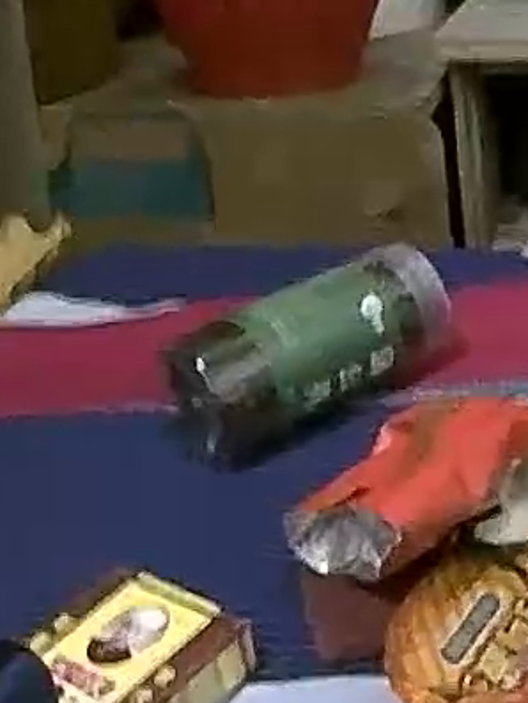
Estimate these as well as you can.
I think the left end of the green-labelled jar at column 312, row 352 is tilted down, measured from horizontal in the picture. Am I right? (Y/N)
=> Y
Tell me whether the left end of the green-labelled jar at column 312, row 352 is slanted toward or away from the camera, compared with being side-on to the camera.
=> Toward.
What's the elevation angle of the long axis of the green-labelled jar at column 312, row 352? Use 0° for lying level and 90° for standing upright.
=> 2°.
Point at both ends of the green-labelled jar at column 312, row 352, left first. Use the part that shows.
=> column 181, row 421 and column 444, row 283
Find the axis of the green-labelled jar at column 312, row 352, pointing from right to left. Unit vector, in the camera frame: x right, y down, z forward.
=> (-0.79, 0.40, -0.47)
